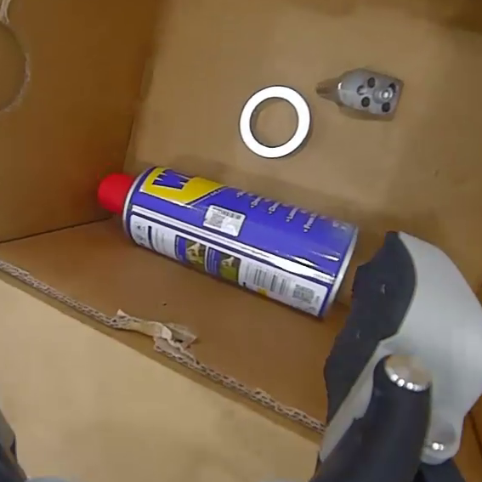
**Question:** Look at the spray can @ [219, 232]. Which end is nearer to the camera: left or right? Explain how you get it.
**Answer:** Ends: left [99, 187]; right [343, 279]
Axis, right to left (right, down, forward): (-0.91, -0.35, 0.25)
Result: right

